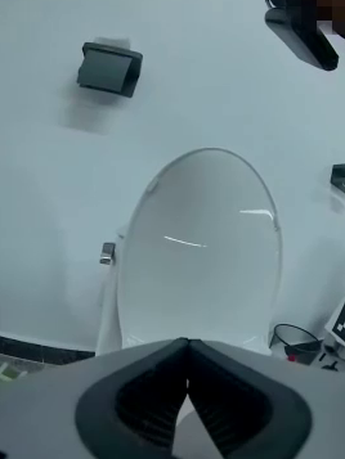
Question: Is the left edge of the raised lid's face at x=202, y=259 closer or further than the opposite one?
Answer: closer

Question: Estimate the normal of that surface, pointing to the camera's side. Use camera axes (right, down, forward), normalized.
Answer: (0.25, -0.06, -0.97)

